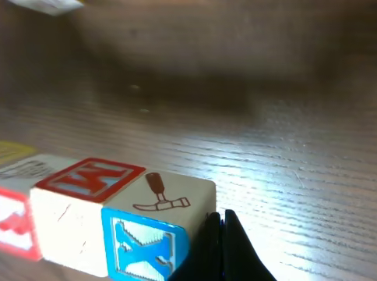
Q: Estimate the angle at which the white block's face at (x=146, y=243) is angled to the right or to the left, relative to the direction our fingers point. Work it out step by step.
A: Normal (right, down, forward): x=-0.31, y=0.23, z=-0.92
Fingers: x=0.10, y=-0.42, z=0.90
Result: 12 degrees left
